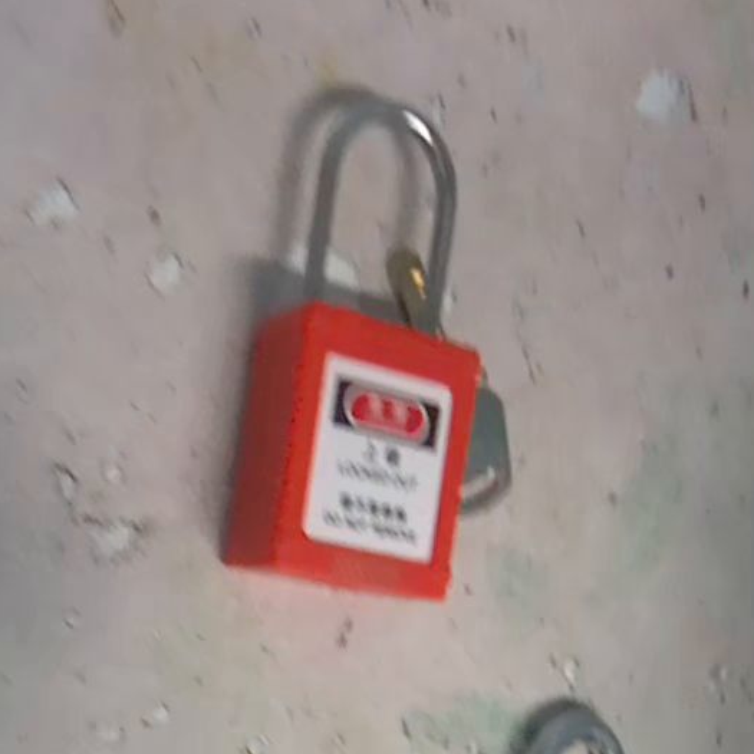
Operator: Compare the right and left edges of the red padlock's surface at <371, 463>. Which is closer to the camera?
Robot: Left.
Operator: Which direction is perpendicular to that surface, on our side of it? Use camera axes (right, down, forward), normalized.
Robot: (0.57, -0.13, -0.81)
